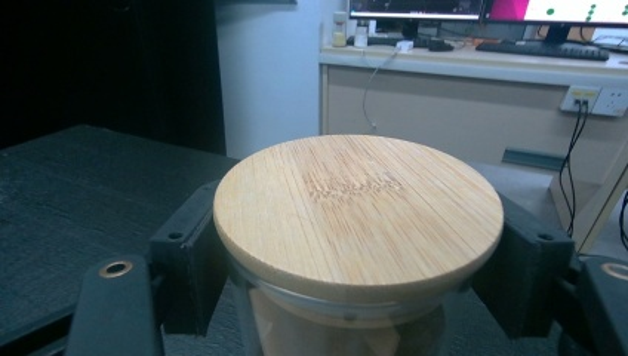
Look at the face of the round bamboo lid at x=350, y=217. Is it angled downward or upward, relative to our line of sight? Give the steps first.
Normal (right, down, forward): [0.01, -0.86, -0.51]
Result: up

